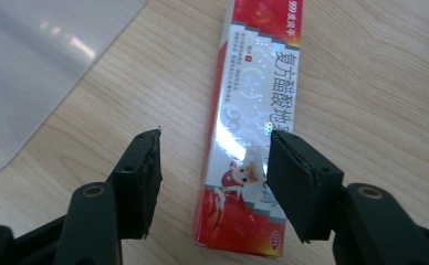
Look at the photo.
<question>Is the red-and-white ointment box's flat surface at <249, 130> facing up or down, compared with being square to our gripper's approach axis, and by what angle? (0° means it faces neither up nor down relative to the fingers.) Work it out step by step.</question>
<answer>Normal (right, down, forward): [0.13, -0.20, -0.97]
Fingers: [-0.09, -0.30, 0.95]
Result: Up by 28°</answer>
